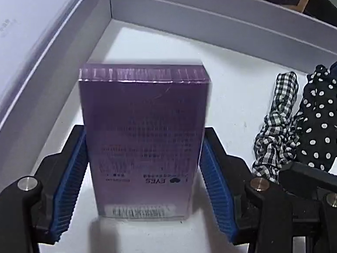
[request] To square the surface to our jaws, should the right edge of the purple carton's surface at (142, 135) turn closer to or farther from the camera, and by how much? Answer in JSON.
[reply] {"turn": "none", "degrees": 0}
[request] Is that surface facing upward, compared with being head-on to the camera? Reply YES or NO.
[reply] NO
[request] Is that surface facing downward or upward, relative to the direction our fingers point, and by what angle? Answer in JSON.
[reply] {"direction": "down", "degrees": 2}
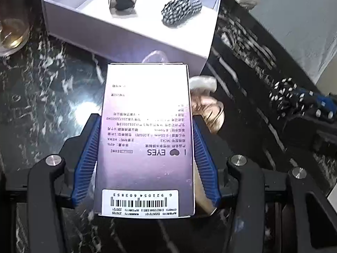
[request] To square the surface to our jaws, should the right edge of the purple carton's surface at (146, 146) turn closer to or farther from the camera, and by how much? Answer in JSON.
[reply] {"turn": "farther", "degrees": 1}
